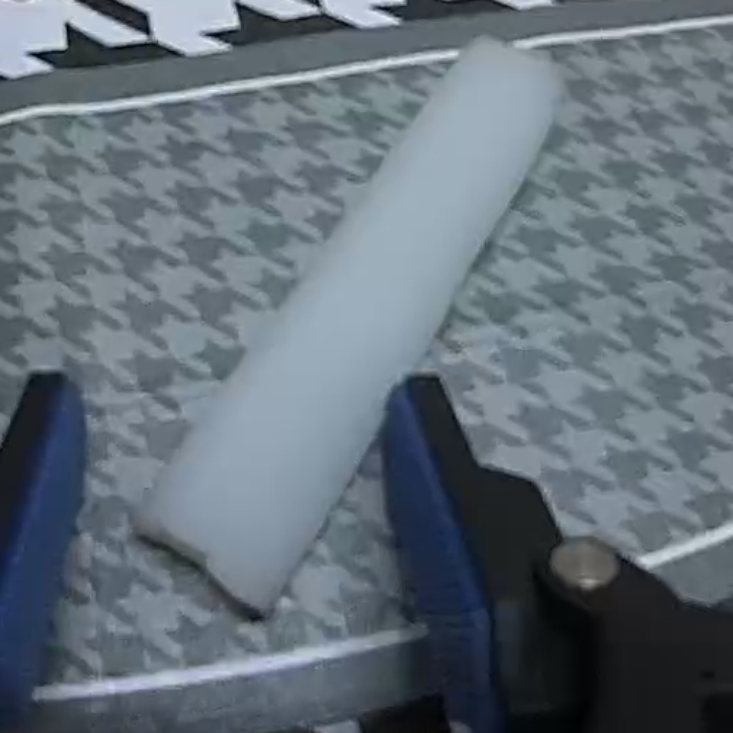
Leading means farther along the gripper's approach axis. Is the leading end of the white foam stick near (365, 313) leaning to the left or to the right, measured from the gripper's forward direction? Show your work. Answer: Ends: upper (528, 46); lower (188, 570)
Axis, lower to upper (right, down, forward): [0.49, -0.78, 0.39]
Fingers: [-0.14, -0.46, 0.88]
Result: right
